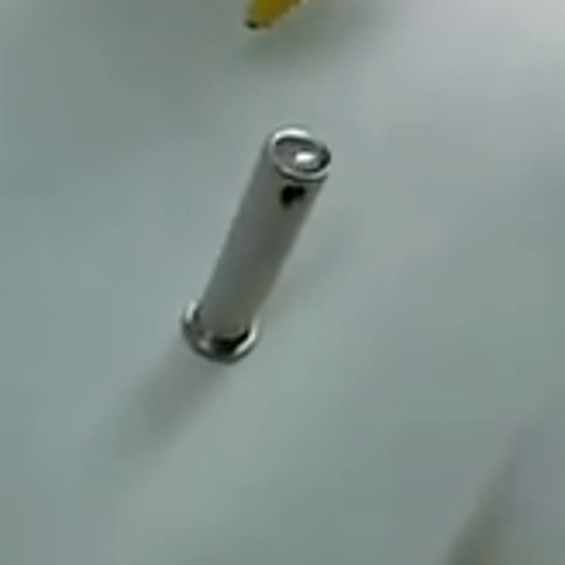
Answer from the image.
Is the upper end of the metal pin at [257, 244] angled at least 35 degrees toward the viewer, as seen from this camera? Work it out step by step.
Ends: upper [307, 131]; lower [204, 356]
Axis, lower to upper (right, down, forward): [0.31, -0.59, -0.75]
Result: Yes.
